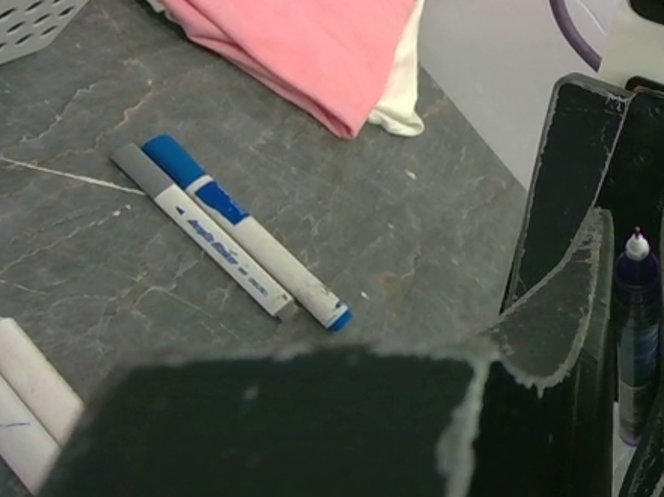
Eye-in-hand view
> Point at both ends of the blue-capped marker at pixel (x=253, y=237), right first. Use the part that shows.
(x=345, y=325) and (x=150, y=140)
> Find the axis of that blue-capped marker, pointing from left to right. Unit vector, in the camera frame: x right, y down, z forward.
(0.69, 0.73, -0.04)
